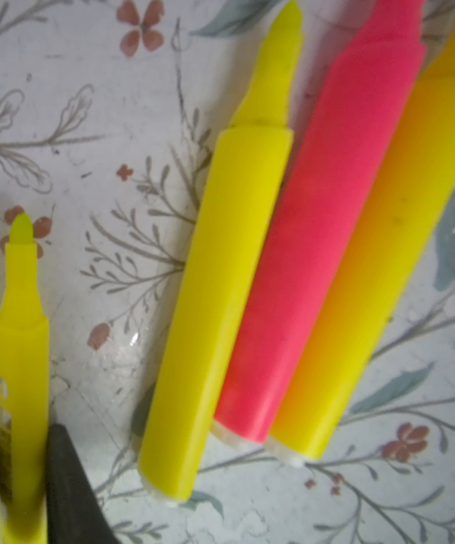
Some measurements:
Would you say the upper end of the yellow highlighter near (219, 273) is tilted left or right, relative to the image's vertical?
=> Right.
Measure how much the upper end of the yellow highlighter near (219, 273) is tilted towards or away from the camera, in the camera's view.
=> 9° towards.
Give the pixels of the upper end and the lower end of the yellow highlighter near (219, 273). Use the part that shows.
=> (291, 2) and (159, 498)
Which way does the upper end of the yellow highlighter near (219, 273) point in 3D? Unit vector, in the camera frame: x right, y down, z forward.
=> [0.24, -0.97, -0.10]
